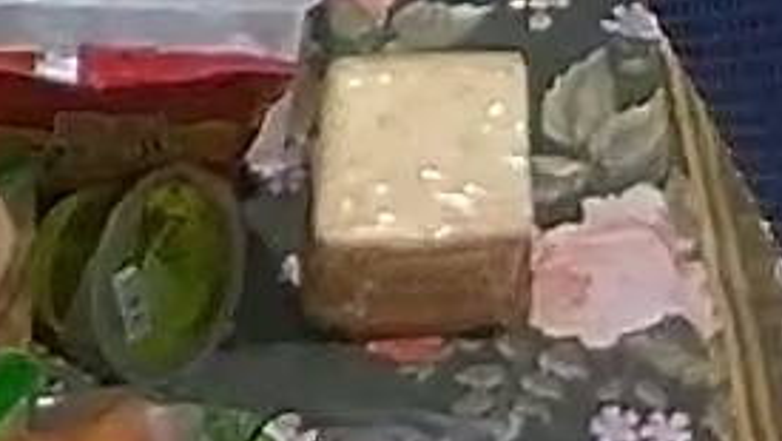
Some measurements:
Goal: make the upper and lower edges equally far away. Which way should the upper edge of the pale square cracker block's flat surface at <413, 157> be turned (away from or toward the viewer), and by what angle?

turn it toward the viewer by 47 degrees

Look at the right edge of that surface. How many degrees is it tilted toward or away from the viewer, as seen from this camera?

away from the viewer by 1 degree

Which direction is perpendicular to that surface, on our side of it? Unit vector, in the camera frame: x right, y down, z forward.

[0.01, -0.70, -0.71]

